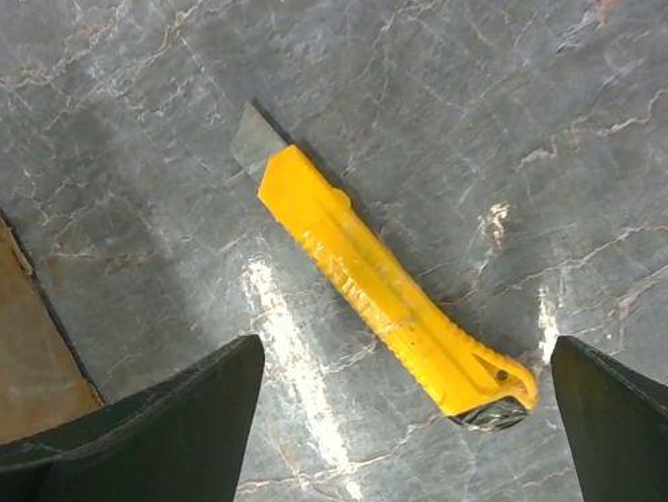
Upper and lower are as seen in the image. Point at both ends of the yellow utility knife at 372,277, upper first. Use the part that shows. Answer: 234,115 and 507,433
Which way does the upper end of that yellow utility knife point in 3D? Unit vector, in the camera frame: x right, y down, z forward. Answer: (-0.65, -0.76, 0.11)
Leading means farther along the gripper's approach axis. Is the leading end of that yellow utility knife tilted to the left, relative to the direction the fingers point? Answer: yes
